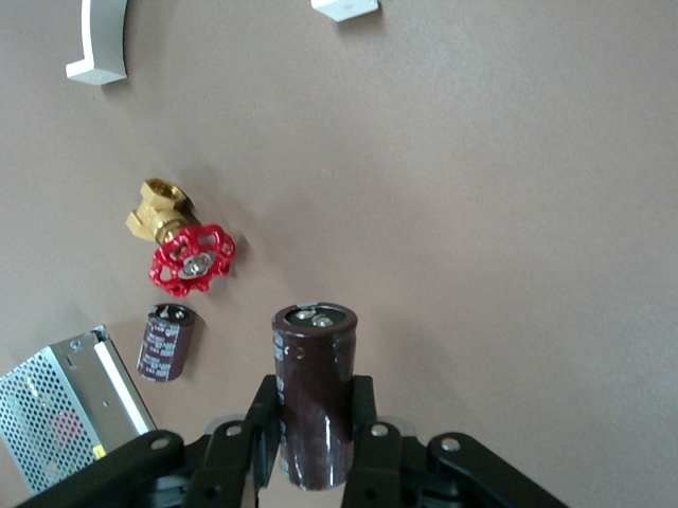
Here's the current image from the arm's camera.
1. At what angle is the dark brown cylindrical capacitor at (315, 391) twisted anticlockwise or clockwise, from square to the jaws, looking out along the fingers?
0 degrees.
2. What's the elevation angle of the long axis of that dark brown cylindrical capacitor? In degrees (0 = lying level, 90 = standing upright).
1 degree.
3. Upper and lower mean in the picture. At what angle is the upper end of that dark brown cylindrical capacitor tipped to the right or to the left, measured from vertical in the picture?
2 degrees left.
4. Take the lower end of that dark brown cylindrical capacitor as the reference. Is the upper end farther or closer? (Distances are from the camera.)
Closer.
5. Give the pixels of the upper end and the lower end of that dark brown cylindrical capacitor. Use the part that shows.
(313, 303) and (318, 490)
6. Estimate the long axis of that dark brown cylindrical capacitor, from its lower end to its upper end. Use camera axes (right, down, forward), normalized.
(-0.02, -0.98, -0.19)
